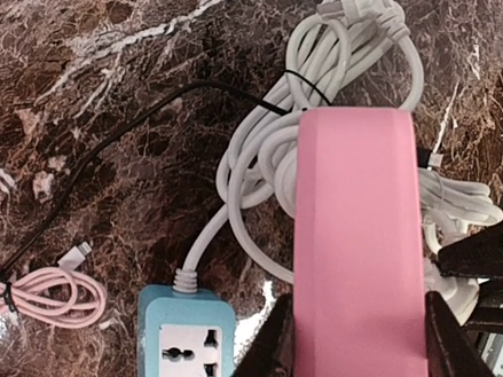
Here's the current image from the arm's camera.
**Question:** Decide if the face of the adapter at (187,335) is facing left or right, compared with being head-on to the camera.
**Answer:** Right

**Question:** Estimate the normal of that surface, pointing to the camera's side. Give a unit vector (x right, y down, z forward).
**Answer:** (0.36, -0.02, -0.93)

